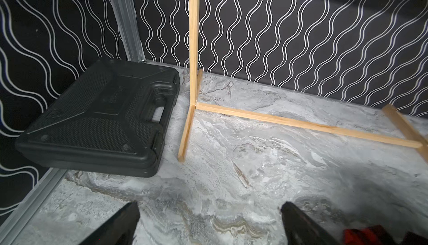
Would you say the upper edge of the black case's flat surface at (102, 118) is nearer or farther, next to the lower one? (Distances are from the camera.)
farther
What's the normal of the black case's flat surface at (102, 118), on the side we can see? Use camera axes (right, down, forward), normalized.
[0.16, -0.62, -0.77]
